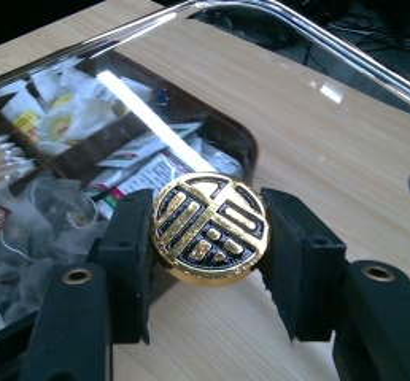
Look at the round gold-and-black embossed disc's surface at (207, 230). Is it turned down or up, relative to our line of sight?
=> Up.
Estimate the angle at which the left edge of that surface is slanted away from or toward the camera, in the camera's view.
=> Away from the camera by 1°.
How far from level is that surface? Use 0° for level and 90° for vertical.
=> 4°.
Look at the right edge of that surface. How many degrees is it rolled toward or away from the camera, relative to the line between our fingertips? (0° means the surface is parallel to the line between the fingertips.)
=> Toward the camera by 6°.
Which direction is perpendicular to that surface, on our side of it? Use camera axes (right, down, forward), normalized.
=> x=-0.03, y=-0.57, z=-0.82
